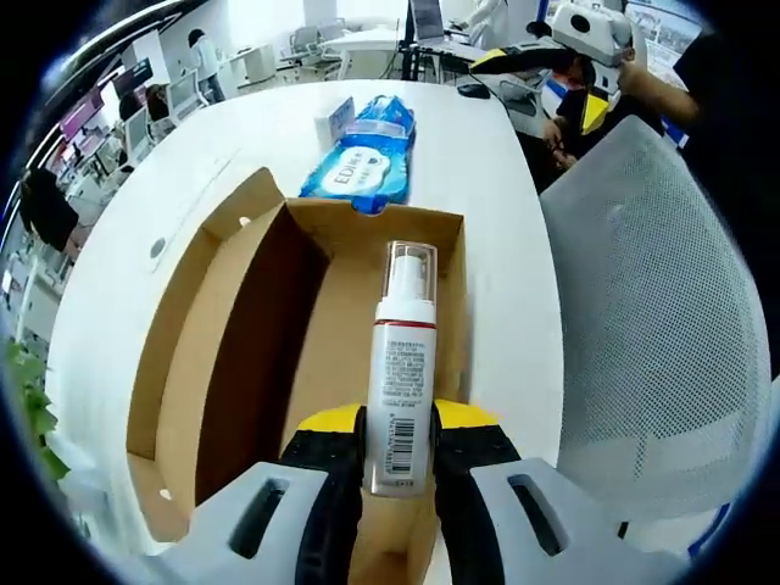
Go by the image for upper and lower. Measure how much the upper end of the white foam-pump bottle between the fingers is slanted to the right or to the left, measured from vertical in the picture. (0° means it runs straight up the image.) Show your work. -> Ends: upper (411,242); lower (393,496)
Result: 4° to the right
